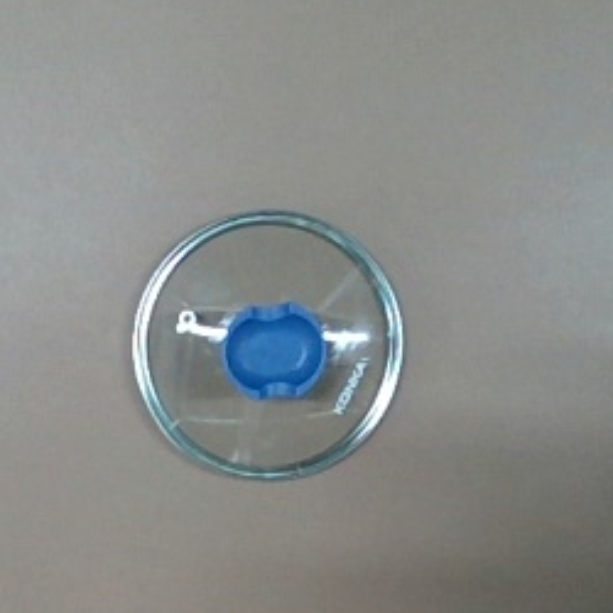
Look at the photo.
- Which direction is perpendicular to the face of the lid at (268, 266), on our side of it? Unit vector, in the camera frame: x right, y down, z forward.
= x=0.11, y=0.00, z=-0.99
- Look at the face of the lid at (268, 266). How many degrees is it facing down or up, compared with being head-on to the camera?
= Up by 2°.
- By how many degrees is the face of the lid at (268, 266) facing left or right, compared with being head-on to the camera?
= Right by 4°.
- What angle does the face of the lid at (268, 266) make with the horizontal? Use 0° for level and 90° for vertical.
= 0°.
